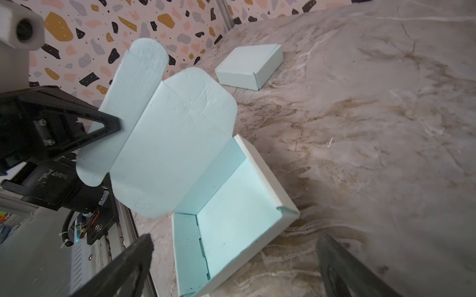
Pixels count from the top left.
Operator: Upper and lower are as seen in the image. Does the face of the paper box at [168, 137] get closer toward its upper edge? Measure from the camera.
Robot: yes
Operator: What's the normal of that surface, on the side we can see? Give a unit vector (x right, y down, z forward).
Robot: x=0.08, y=0.43, z=-0.90
